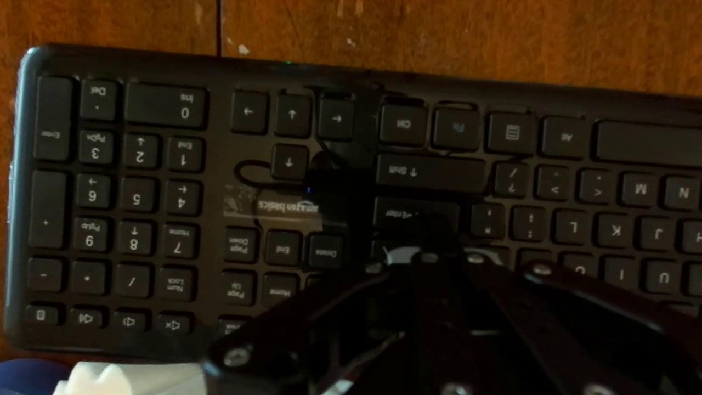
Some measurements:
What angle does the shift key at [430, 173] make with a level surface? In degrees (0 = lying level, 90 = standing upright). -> 0 deg.
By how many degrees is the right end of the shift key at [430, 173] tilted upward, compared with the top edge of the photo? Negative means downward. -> -5
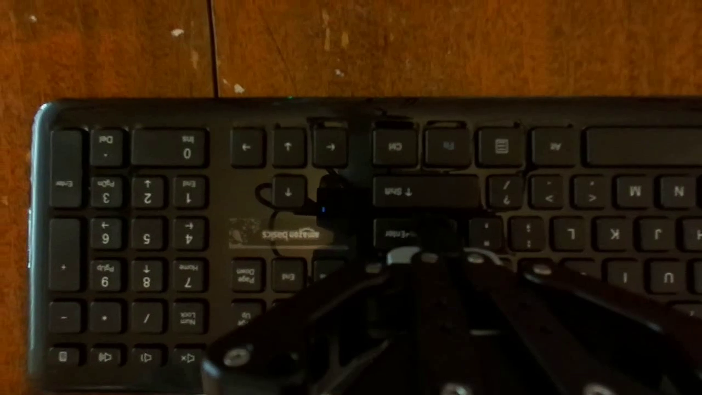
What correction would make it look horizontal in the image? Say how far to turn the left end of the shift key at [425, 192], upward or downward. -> Turn it upward by 2 deg.
